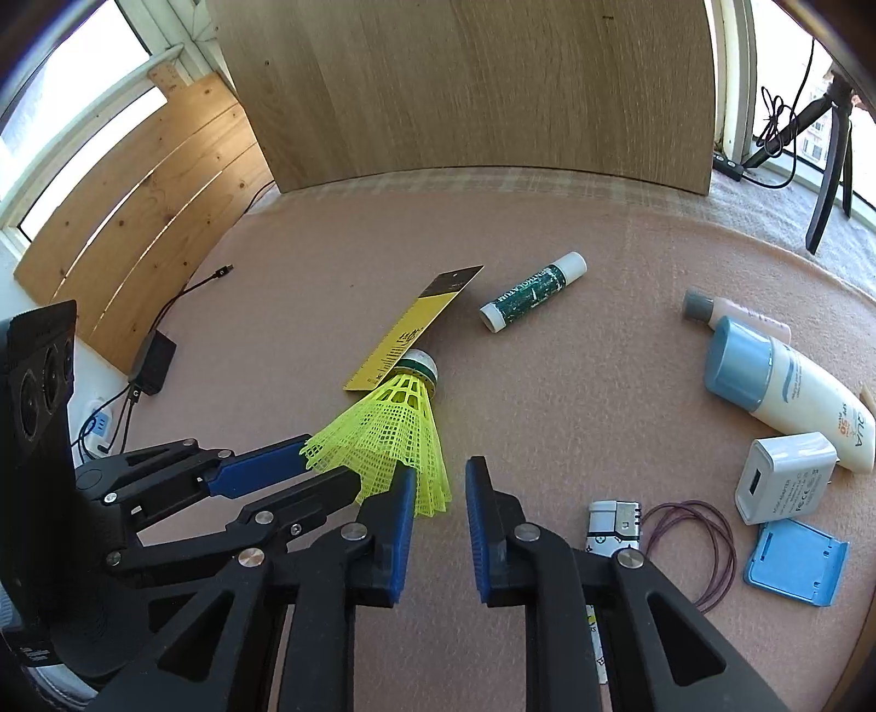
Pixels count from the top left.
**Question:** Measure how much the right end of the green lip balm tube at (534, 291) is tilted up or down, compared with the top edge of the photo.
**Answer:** 34° up.

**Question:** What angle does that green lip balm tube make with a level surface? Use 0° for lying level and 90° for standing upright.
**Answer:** 0°.

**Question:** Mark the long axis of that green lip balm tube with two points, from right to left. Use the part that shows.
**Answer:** (584, 258) and (485, 324)

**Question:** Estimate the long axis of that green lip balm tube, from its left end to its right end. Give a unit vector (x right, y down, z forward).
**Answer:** [0.82, -0.57, 0.05]

